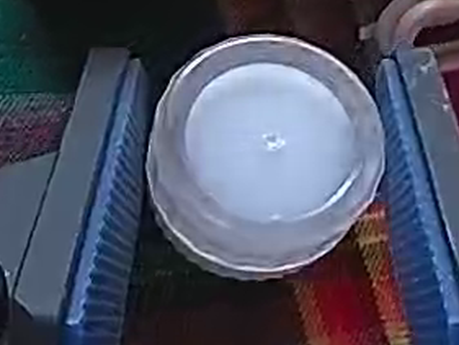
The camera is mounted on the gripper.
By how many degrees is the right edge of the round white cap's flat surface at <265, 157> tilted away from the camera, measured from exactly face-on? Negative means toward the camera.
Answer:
6
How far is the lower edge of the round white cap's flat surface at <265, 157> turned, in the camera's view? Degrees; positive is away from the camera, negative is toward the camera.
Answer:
-5
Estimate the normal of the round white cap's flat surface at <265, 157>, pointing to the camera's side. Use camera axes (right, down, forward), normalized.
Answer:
(0.07, -0.07, -1.00)
